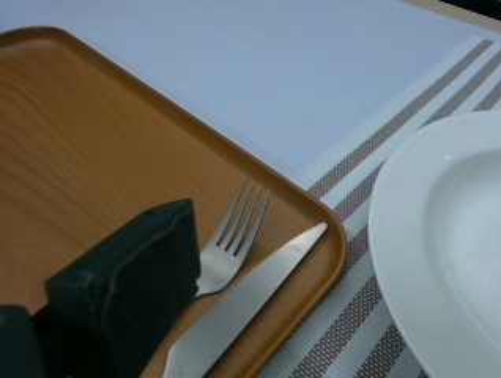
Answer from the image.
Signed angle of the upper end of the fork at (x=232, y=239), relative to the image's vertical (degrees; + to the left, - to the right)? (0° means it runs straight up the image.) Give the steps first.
Ends: upper (x=259, y=184); lower (x=202, y=299)
Result: -26

